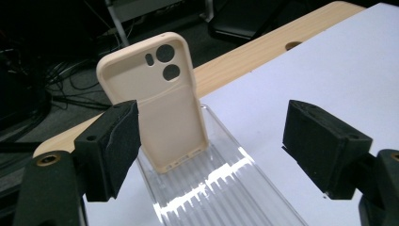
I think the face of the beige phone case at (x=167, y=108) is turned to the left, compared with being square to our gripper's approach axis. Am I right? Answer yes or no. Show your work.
Normal (right, down, forward): [0.44, 0.59, -0.68]
Fingers: [0.00, -0.32, 0.95]
Result: No.
